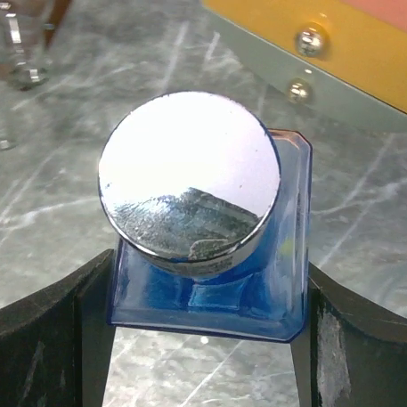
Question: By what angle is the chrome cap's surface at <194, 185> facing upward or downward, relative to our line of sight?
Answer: Up by 8 degrees.

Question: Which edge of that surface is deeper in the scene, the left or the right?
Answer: Left.

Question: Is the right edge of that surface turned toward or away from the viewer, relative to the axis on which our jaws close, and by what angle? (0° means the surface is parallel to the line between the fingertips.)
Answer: Toward by 5 degrees.

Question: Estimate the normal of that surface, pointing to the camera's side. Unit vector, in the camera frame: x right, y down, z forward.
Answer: x=-0.14, y=-0.09, z=-0.99

